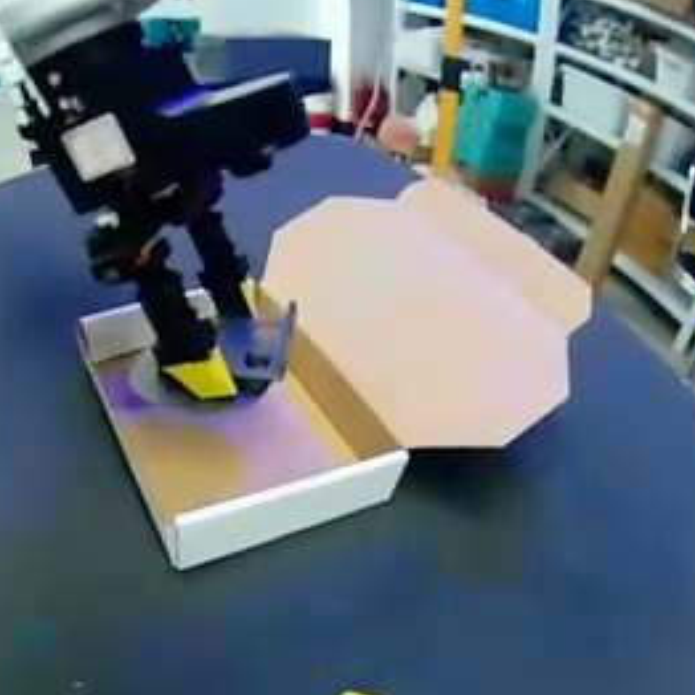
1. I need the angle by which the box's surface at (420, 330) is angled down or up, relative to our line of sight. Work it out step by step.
Normal (right, down, forward): [-0.20, -0.62, -0.76]
Result: 40 degrees up
